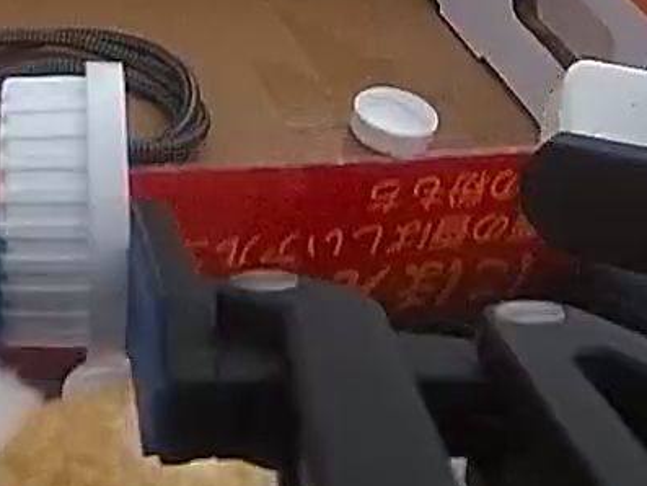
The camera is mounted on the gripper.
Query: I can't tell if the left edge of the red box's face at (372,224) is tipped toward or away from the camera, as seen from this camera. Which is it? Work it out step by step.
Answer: Normal (right, down, forward): (0.34, 0.68, -0.65)
Result: toward the camera
